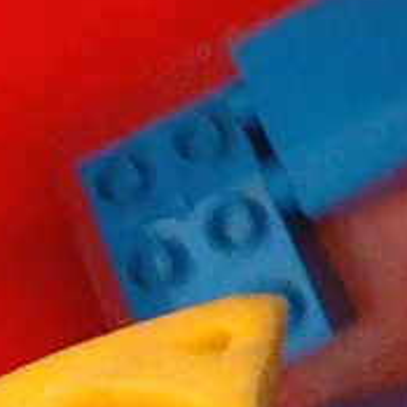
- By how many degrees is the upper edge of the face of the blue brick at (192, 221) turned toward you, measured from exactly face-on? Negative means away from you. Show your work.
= Normal (right, down, forward): [-0.38, 0.08, -0.92]
Result: 6
